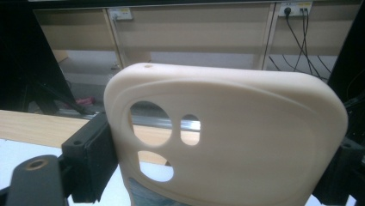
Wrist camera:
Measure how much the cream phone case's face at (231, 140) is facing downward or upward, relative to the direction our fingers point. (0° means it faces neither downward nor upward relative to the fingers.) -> 5° downward.
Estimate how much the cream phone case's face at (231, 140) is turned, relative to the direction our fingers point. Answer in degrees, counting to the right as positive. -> -13
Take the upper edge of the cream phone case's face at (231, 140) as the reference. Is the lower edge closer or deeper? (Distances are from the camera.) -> Deeper.
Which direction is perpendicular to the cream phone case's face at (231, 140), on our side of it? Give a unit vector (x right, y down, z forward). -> x=-0.23, y=0.38, z=-0.90
